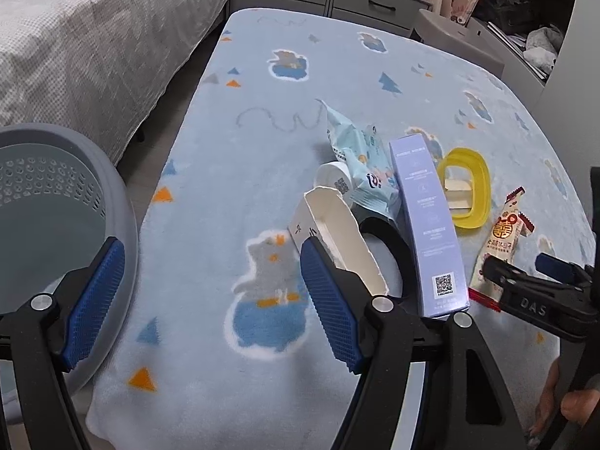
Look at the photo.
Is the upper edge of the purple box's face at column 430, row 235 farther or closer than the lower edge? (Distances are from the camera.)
Farther.
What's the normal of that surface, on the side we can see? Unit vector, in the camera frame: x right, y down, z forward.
x=-0.31, y=-0.52, z=-0.80
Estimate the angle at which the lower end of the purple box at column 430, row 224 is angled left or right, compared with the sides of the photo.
13° right.
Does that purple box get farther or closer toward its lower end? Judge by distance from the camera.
Closer.
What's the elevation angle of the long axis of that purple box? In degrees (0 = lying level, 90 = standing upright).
0°.
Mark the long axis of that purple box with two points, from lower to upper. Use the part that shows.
column 445, row 315 and column 402, row 136
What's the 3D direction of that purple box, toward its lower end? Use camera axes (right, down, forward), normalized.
x=-0.01, y=0.84, z=-0.54
